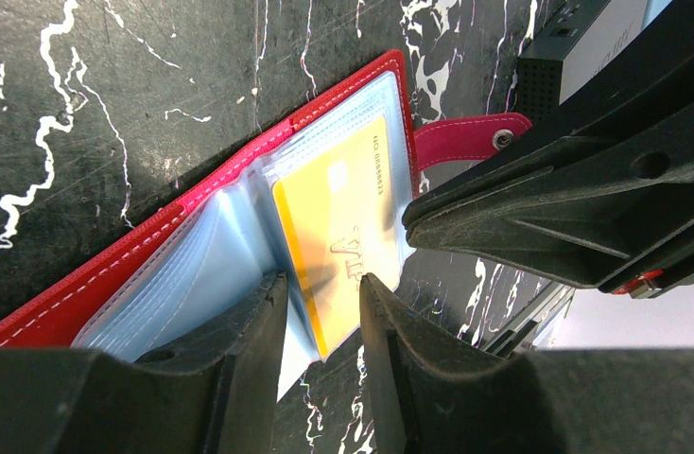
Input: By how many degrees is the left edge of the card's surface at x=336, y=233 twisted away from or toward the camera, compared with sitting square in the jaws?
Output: toward the camera by 46°
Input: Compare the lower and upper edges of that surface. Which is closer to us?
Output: the upper edge
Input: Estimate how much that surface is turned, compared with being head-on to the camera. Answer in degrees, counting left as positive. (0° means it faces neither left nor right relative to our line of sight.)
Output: -50
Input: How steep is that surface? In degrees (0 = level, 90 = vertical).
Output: 1°
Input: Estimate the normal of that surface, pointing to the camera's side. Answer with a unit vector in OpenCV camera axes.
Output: (0.75, 0.31, -0.59)
